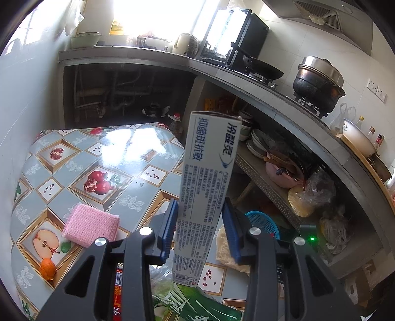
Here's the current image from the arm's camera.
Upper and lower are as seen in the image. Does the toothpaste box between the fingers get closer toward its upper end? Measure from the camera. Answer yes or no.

yes

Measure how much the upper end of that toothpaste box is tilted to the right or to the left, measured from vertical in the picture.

10 degrees right

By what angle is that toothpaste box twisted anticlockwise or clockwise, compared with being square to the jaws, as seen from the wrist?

8 degrees clockwise

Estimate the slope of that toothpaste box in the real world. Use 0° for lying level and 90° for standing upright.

65 degrees

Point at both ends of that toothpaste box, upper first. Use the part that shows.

(215, 112) and (185, 285)

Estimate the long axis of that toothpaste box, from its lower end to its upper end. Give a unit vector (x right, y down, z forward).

[0.14, -0.96, -0.22]

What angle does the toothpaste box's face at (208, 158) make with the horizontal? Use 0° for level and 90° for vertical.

73 degrees

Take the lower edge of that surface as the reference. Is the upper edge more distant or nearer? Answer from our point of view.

nearer

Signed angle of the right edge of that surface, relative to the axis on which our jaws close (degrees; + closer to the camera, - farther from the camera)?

8

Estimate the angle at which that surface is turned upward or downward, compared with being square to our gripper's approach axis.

4 degrees down

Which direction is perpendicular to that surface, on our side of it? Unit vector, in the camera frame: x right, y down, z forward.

[-0.13, 0.29, -0.95]

